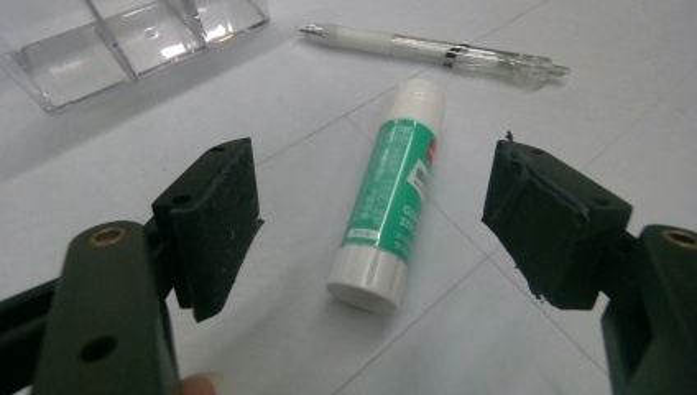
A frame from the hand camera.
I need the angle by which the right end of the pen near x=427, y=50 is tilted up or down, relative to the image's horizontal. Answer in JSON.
{"direction": "down", "degrees": 10}
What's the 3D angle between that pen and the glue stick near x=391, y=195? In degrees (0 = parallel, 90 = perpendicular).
84 degrees
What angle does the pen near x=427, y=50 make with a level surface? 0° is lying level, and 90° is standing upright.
2 degrees
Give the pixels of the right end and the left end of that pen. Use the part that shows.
x=566, y=74 and x=300, y=28
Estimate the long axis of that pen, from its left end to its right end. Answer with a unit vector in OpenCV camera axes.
[0.98, 0.18, -0.03]
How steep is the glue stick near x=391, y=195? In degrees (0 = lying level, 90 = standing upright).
3 degrees
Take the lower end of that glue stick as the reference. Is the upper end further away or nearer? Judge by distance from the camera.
Further away
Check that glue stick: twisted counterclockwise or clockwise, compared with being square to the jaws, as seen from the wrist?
Clockwise
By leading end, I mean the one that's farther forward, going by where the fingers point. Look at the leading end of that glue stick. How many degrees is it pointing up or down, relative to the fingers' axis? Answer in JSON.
{"direction": "up", "degrees": 45}
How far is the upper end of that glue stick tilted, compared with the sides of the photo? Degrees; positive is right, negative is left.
15
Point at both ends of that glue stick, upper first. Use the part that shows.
x=422, y=79 and x=361, y=307
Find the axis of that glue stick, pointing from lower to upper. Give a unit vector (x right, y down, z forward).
[0.28, -0.85, 0.44]
